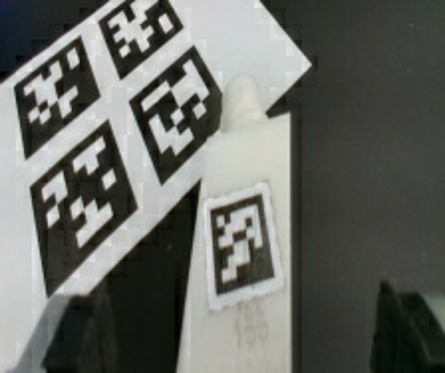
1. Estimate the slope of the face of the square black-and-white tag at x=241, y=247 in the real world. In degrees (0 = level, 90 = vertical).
1 deg
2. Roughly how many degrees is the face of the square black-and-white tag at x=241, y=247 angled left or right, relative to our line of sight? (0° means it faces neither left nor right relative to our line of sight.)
left by 5 deg
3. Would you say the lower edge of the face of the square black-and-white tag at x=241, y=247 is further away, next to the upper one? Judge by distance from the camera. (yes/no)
no
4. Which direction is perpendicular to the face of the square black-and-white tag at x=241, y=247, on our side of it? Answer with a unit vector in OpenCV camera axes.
x=-0.13, y=-0.61, z=-0.78
